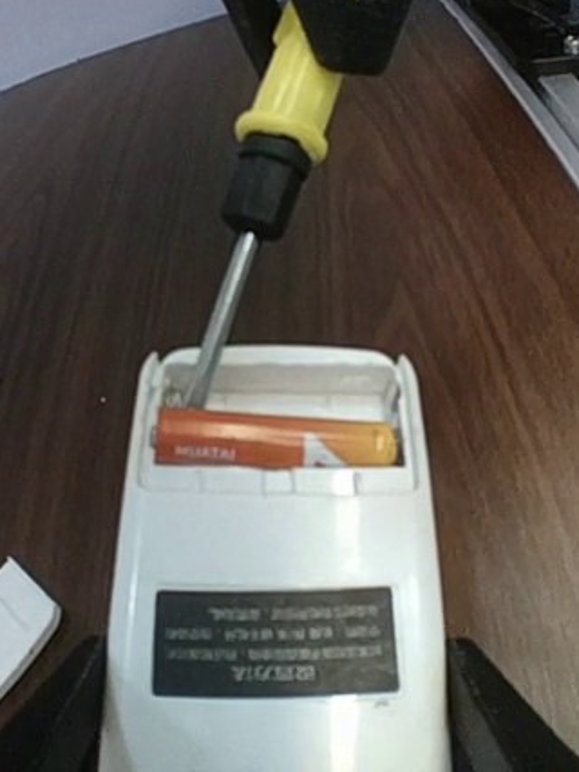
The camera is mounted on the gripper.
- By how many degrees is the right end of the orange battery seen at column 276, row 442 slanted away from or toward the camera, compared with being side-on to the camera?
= Away by 1 degree
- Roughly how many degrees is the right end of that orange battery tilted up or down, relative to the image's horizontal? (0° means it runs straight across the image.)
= Down by 3 degrees
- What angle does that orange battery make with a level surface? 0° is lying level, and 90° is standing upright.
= 17 degrees
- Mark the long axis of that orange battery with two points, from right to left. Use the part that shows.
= column 397, row 447 and column 156, row 435
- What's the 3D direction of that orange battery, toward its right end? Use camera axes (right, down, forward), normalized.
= (1.00, 0.05, 0.03)
